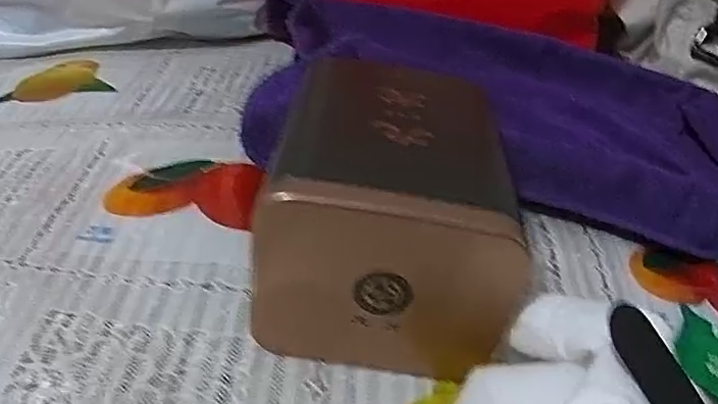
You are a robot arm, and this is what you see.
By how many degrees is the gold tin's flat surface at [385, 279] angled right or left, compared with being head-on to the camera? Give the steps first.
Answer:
Normal (right, down, forward): x=-0.05, y=0.49, z=-0.87
Result: 2 degrees left
